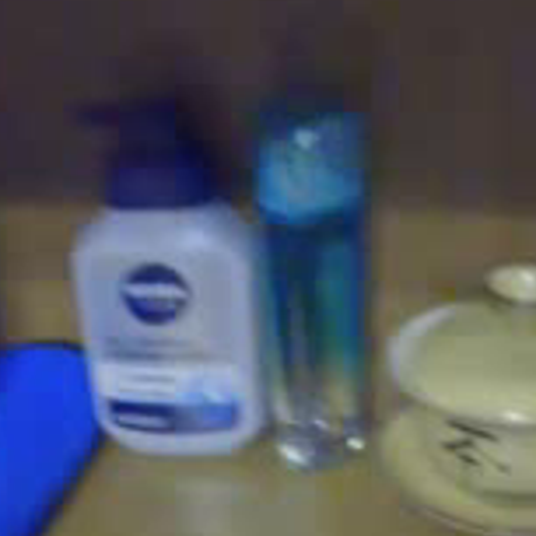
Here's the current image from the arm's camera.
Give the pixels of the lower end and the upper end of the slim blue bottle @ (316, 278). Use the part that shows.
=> (326, 467) and (308, 88)
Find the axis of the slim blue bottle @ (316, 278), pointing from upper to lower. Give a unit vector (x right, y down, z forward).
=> (0.06, 0.88, 0.47)
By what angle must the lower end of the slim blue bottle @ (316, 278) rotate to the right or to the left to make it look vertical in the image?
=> turn it 3 degrees left
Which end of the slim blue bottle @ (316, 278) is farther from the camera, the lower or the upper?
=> lower
